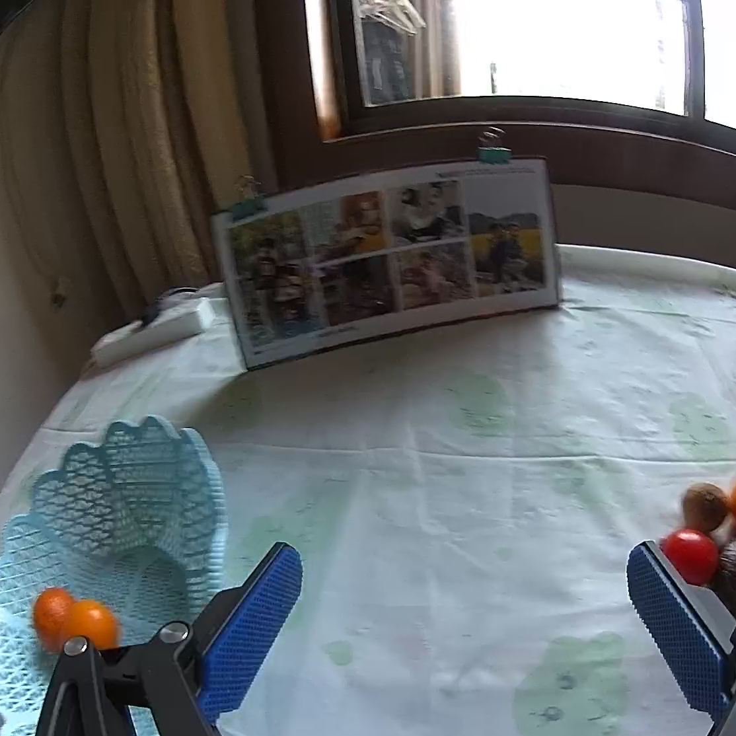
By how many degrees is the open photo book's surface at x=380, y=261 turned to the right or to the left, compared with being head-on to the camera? 2 deg right
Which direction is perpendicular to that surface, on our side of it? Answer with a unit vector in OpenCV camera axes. (0.01, 0.27, -0.96)
